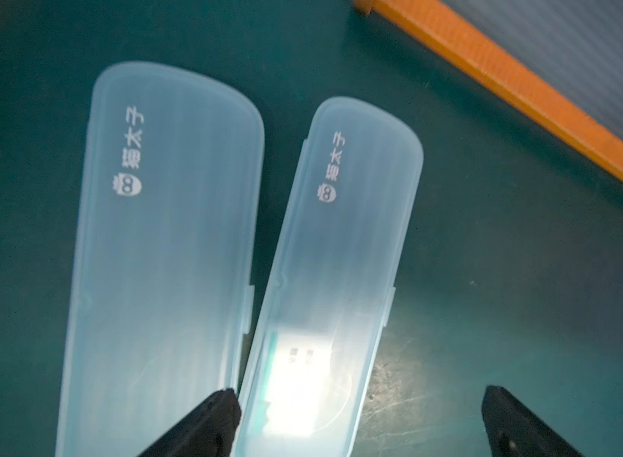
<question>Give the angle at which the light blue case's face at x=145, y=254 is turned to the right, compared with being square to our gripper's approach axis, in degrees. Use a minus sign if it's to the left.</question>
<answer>21</answer>
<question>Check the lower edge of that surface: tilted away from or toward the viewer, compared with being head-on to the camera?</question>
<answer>away</answer>
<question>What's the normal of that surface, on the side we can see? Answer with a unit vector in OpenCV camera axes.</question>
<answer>x=0.15, y=0.08, z=-0.98</answer>
